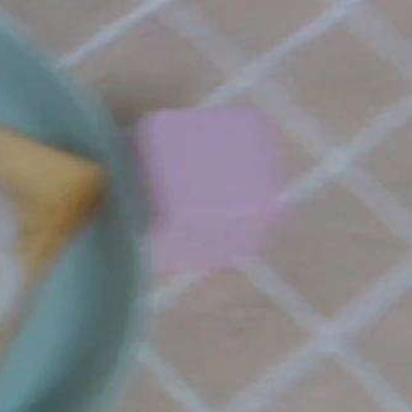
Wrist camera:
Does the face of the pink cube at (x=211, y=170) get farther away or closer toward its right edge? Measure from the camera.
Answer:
farther away
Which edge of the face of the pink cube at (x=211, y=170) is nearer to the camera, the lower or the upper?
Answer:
the lower edge
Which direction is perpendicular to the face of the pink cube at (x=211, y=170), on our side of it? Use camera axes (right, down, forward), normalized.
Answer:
[0.35, -0.51, -0.79]
